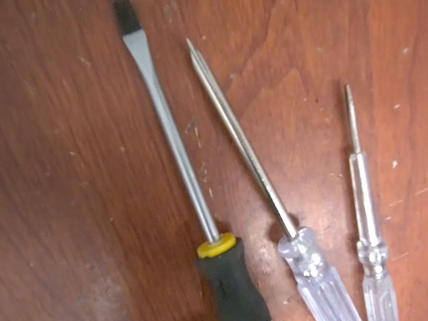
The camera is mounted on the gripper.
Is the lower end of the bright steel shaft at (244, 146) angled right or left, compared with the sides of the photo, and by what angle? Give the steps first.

Ends: lower (294, 237); upper (186, 39)
Result: 29° right

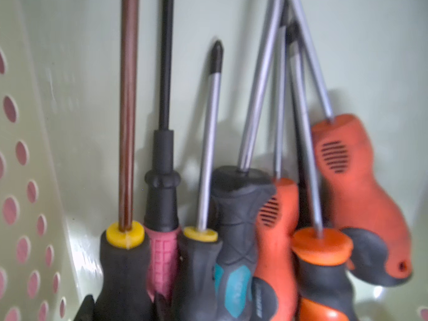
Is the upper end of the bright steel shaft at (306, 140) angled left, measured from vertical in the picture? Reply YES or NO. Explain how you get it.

Ends: upper (291, 41); lower (320, 238)
Result: YES

